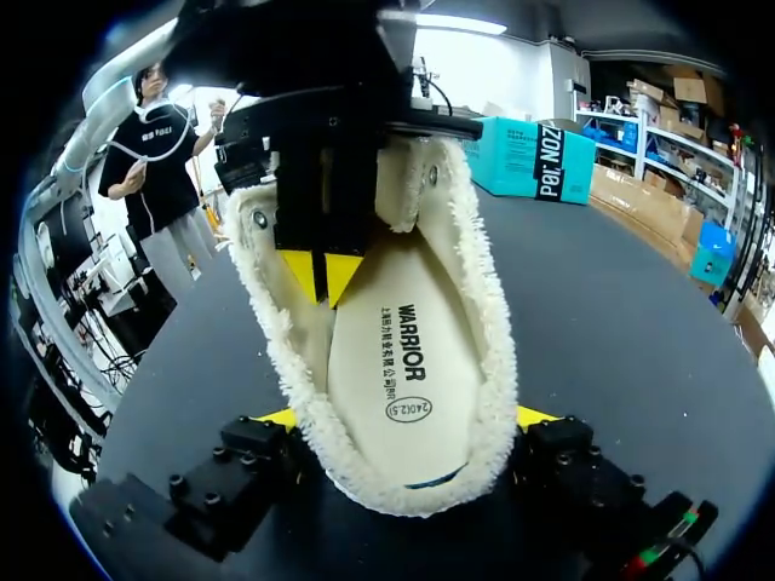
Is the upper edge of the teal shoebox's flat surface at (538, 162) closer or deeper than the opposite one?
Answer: Closer
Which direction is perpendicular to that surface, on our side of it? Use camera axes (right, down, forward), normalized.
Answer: (0.00, 0.59, -0.81)
